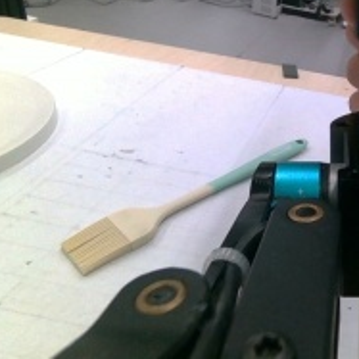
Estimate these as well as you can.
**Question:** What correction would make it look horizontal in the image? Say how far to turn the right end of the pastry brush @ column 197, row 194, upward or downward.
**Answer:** Turn it 27° down

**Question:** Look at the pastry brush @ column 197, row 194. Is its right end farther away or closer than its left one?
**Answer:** Farther away

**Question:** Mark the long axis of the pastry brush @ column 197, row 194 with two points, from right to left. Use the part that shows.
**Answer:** column 305, row 139 and column 67, row 261

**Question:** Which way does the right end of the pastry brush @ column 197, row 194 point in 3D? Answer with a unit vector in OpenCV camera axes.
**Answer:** x=0.81, y=-0.38, z=0.45

